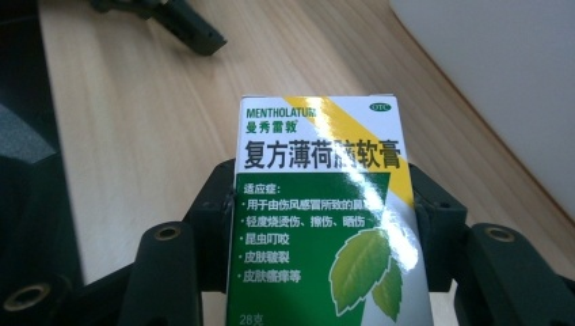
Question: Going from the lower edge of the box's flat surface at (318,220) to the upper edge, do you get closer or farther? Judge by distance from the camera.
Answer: Farther

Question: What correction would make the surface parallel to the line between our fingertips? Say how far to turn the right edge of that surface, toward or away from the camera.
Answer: Turn it 2 degrees away from the camera

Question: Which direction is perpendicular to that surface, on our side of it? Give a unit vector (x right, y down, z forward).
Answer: (-0.03, -0.41, -0.91)

